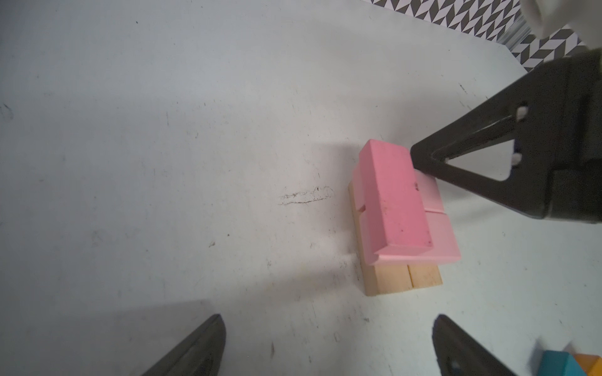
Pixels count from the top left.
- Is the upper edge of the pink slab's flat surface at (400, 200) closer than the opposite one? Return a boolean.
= false
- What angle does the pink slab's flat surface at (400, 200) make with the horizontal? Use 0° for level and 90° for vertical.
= 1 degree
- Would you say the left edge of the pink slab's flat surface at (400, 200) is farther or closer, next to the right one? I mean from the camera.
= closer
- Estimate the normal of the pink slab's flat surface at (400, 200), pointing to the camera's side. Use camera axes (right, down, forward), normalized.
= x=0.24, y=-0.48, z=-0.85
